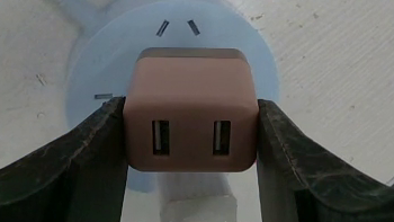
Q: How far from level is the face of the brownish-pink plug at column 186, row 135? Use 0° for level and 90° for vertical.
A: 13°
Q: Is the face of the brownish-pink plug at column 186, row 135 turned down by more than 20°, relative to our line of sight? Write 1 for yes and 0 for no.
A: 1
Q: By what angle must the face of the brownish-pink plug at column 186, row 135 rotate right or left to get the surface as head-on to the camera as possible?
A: Turn it right by 3°
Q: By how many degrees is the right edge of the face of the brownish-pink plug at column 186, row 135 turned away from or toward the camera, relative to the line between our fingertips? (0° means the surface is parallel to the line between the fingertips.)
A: Away from the camera by 1°
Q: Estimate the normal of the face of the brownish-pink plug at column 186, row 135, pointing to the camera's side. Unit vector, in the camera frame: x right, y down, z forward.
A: x=-0.02, y=0.45, z=-0.89
